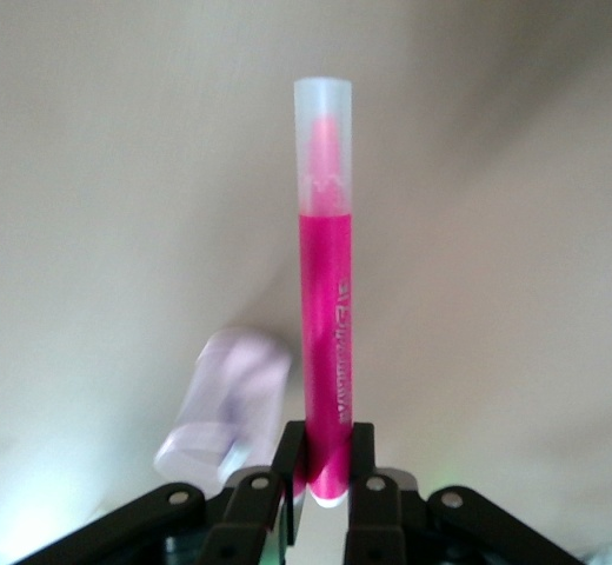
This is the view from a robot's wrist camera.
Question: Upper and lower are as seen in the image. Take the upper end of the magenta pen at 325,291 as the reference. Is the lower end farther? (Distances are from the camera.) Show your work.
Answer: Ends: lower 330,506; upper 321,78
Axis, upper to lower (right, down, forward): (0.03, 0.97, 0.26)
Result: yes

